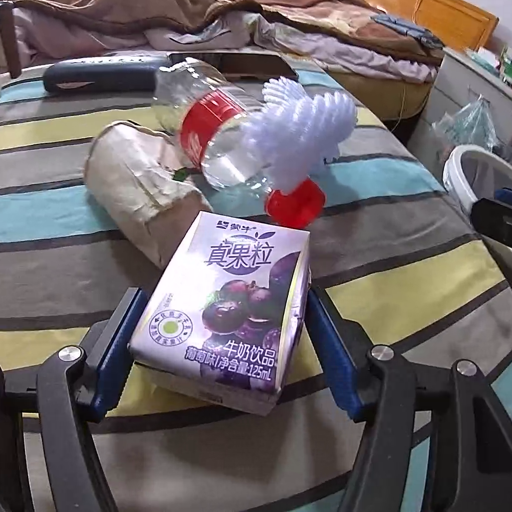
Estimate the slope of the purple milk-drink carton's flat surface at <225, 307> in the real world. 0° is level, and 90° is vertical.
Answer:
8°
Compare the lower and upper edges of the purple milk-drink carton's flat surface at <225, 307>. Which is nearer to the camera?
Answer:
Lower
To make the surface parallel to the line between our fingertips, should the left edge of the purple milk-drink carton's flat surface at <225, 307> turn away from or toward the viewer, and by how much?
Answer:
Turn it toward the viewer by 1°
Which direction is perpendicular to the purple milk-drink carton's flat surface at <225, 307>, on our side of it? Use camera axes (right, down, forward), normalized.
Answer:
(0.06, -0.63, -0.77)
